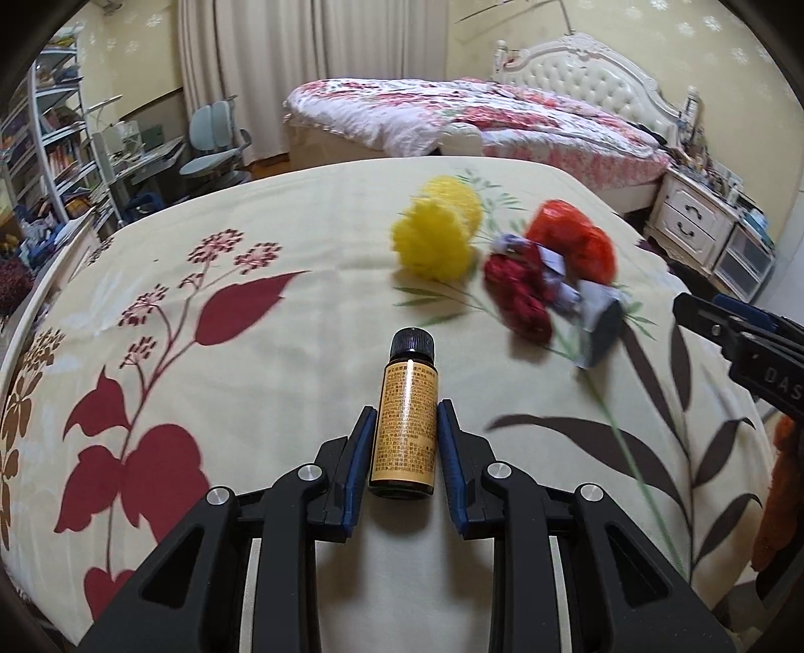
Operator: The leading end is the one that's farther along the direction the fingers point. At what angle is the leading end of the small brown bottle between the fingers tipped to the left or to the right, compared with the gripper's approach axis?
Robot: 5 degrees to the right
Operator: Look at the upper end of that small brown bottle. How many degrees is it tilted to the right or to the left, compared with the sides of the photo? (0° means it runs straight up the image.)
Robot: 4 degrees to the right
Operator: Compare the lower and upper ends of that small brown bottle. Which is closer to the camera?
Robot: the lower end
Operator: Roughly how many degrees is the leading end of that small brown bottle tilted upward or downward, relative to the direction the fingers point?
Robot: 34 degrees upward
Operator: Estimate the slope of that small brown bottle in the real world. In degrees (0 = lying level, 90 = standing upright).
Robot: 1 degree
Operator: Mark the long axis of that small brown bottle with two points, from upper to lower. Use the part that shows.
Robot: column 413, row 328 and column 401, row 499
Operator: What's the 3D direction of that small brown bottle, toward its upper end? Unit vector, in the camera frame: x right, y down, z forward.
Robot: x=0.07, y=-0.73, z=0.68
